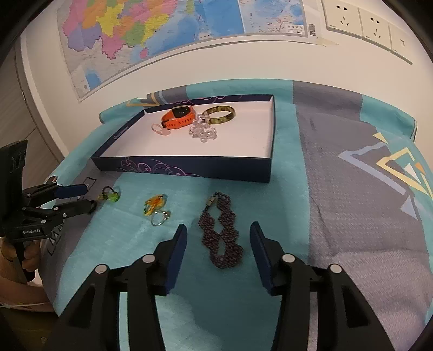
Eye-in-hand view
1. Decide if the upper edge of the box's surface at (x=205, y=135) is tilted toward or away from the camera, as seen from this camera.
Away.
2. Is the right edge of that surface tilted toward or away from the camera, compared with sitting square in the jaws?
Toward.
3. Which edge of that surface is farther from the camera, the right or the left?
Left.
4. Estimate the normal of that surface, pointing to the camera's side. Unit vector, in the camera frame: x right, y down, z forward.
[-0.19, -0.68, -0.71]
